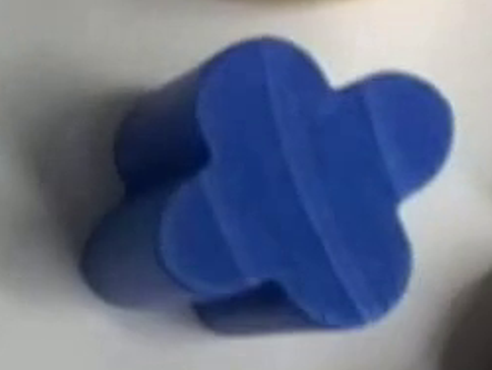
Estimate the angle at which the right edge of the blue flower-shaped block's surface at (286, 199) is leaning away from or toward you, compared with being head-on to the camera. 20° away from me
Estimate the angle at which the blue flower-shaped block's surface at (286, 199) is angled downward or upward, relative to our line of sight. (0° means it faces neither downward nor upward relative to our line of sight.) 5° upward
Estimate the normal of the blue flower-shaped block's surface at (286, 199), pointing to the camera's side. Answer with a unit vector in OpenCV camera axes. x=0.32, y=-0.09, z=-0.95
